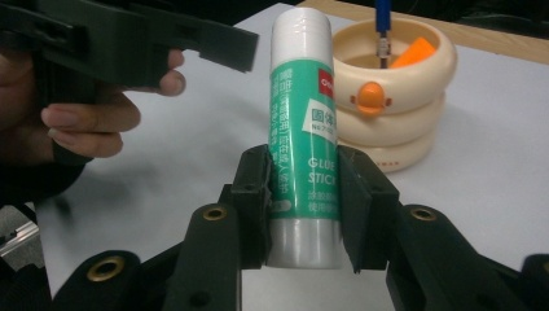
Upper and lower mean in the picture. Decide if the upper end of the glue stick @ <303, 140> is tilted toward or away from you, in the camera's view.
Away from me.

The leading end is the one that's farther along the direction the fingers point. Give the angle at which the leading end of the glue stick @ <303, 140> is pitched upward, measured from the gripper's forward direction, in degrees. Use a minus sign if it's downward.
52

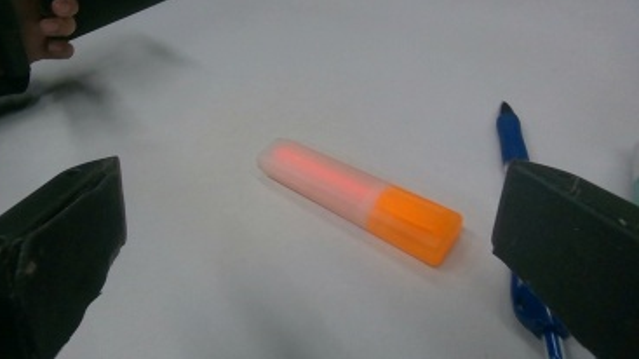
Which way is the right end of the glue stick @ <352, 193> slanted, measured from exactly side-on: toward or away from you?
Toward me.

